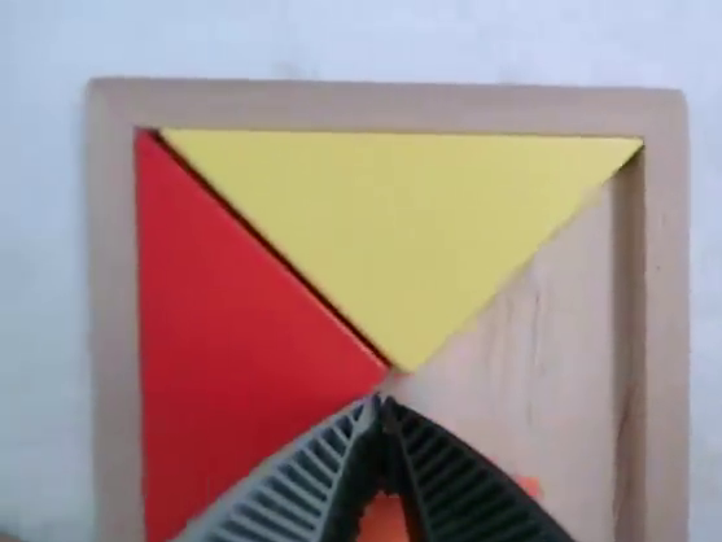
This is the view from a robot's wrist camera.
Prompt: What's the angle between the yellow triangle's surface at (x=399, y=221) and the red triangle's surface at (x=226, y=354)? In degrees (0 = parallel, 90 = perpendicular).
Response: 4°

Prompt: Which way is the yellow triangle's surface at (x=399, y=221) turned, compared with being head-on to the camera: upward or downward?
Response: Up

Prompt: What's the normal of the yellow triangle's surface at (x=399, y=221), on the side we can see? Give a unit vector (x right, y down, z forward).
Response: [-0.04, -0.08, -1.00]

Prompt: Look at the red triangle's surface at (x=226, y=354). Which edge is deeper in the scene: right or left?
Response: Left

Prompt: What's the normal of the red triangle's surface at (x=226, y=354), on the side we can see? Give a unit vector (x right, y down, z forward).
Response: [-0.08, -0.03, -1.00]

